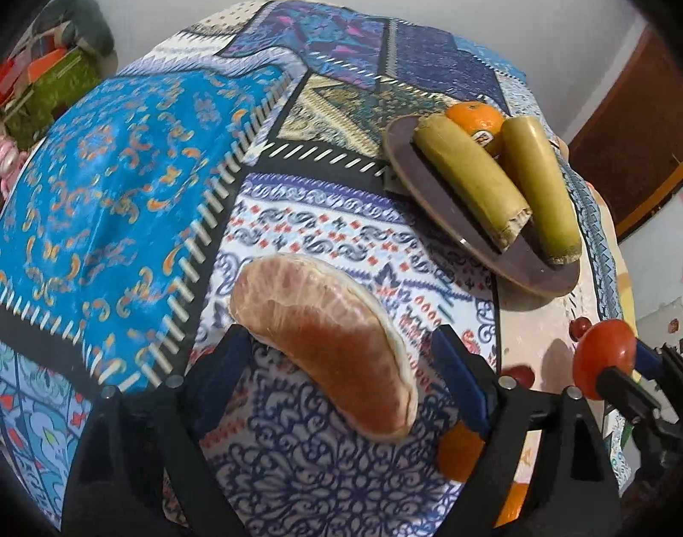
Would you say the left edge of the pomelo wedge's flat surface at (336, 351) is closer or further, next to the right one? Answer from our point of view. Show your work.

Normal (right, down, forward): [-0.22, -0.01, -0.97]
Result: further

